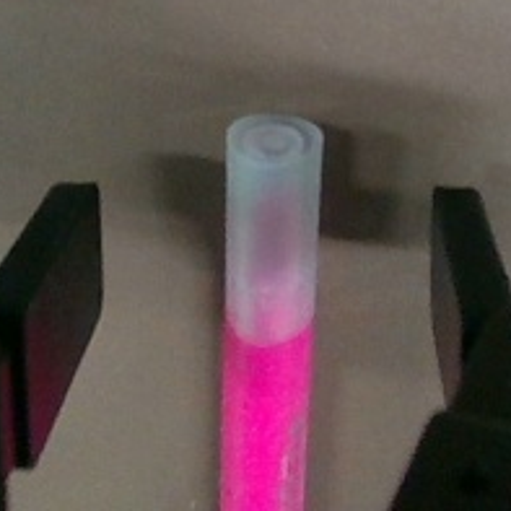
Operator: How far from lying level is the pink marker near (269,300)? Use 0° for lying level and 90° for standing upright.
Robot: 2°
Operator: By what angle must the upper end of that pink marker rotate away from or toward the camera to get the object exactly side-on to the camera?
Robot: turn it away from the camera by 41°
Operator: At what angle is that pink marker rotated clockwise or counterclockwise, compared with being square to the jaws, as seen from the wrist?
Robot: clockwise by 5°
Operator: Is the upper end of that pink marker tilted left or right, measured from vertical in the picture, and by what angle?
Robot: right by 3°
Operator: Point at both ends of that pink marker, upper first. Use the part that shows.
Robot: (278,116) and (259,510)
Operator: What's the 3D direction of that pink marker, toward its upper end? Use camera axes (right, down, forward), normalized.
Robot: [0.03, -0.79, -0.61]
